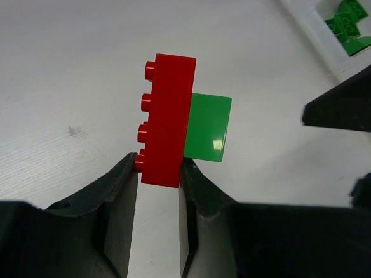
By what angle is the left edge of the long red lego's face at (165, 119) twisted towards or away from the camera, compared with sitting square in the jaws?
8° away from the camera

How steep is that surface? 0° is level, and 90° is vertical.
30°

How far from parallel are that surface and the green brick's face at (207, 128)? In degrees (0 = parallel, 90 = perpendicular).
3°

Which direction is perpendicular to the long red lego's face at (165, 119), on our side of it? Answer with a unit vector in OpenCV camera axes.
x=-0.06, y=0.15, z=-0.99

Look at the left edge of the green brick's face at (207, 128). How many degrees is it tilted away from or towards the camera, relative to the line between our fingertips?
5° away from the camera

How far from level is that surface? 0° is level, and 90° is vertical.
28°

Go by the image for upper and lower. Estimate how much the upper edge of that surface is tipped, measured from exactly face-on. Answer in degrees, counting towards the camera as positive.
7

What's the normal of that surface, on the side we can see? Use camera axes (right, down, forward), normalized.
x=-0.01, y=0.16, z=-0.99

